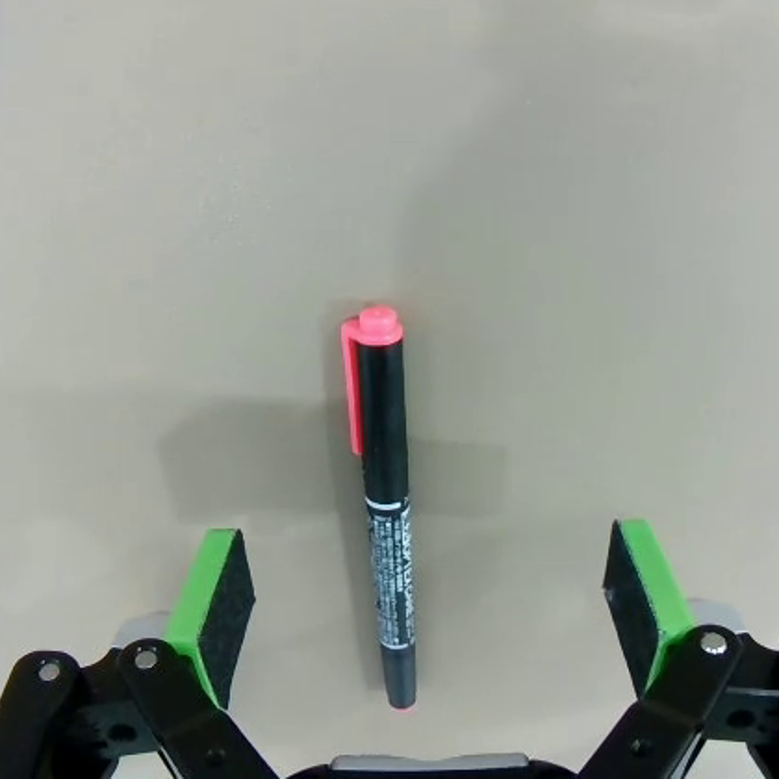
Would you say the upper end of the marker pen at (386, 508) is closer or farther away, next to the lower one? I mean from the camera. closer
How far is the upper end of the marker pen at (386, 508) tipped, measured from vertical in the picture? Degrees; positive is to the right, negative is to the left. -5
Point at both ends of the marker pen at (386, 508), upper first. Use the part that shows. (369, 307) and (406, 709)
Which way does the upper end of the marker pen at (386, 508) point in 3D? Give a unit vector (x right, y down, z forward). [-0.07, -0.89, -0.46]
